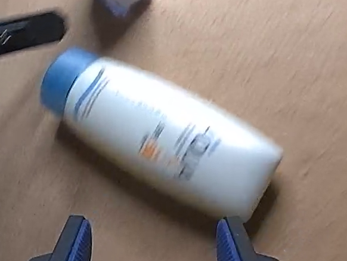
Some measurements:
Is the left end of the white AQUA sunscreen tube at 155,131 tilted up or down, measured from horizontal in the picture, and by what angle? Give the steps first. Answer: Ends: left 48,66; right 262,196
Result: 31 deg up
